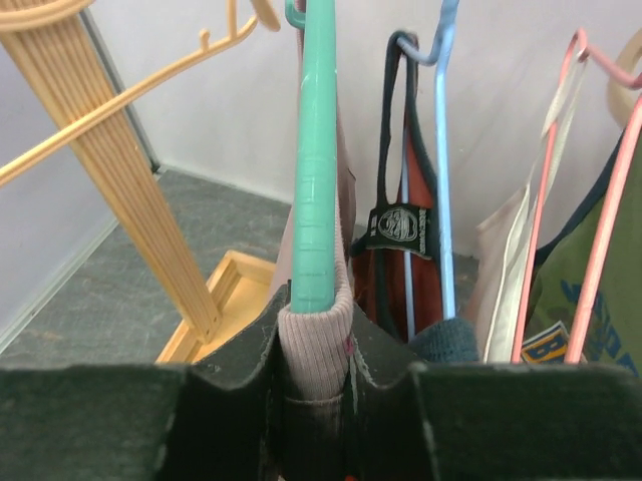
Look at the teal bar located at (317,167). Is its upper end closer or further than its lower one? Further.
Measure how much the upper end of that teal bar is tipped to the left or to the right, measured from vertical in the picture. 2 degrees right.
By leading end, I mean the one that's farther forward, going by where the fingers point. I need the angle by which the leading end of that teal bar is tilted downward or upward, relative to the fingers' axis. 21 degrees up.
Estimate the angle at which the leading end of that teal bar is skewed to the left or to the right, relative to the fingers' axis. 2 degrees right.
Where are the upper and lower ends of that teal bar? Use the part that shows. (322,0) and (313,313)
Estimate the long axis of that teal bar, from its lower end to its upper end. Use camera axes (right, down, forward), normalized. (0.02, -0.94, 0.33)
